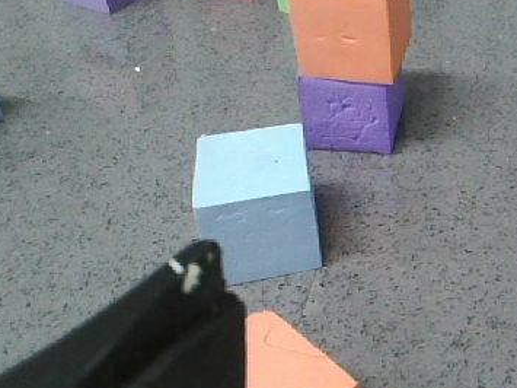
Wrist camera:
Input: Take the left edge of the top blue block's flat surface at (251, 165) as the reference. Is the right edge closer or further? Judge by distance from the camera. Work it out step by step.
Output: Normal (right, down, forward): x=-0.16, y=-0.72, z=-0.67
Result: Closer.
